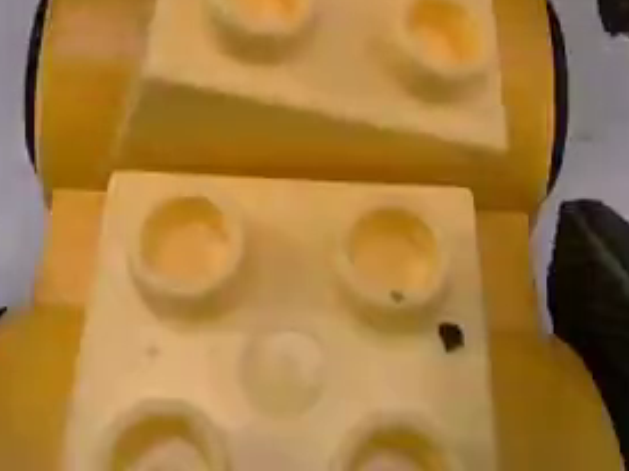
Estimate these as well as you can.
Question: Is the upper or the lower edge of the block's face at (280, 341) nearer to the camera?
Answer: Lower

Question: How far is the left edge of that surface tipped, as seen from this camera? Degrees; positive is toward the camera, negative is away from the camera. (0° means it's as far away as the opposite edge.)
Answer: 2

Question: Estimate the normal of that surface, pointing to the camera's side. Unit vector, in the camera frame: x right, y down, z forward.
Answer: x=0.07, y=-0.38, z=-0.92

